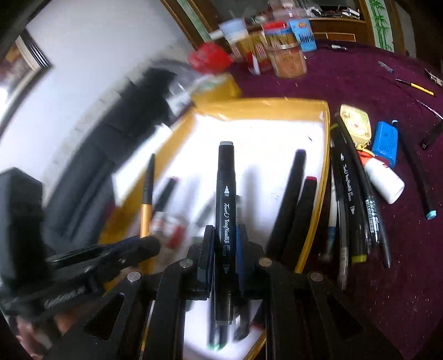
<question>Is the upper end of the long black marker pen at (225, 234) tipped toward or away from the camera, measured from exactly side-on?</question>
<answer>away</answer>
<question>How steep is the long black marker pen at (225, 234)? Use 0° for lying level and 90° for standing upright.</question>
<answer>10°</answer>
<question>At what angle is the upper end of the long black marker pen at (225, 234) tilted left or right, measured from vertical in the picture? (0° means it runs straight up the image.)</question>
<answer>0°</answer>
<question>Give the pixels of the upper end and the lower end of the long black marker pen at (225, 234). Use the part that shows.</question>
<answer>(225, 141) and (224, 325)</answer>
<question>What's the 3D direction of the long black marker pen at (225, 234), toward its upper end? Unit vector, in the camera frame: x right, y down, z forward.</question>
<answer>x=0.01, y=-0.90, z=0.44</answer>
